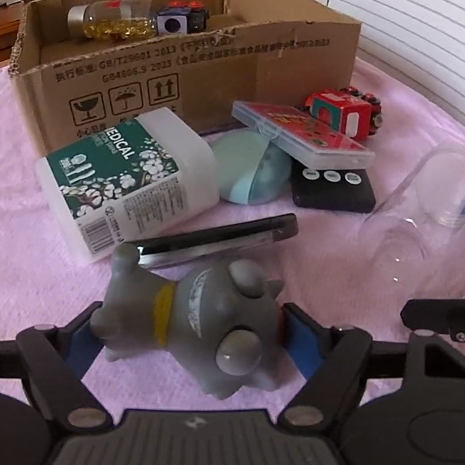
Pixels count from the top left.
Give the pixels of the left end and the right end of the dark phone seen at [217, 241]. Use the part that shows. [136, 258] and [298, 223]
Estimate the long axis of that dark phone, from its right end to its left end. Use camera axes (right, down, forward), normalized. [-0.89, 0.19, -0.42]
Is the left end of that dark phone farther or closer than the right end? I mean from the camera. Closer
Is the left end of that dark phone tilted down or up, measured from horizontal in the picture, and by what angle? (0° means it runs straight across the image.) 12° down
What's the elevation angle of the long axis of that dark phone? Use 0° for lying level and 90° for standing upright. 8°
